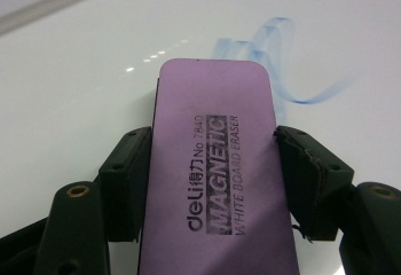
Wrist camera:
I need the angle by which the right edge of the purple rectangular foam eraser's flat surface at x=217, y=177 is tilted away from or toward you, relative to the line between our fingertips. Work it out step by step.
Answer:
Normal (right, down, forward): (0.07, -0.43, -0.90)
Line between the fingertips: (1.00, 0.00, 0.04)
Result: 2° away
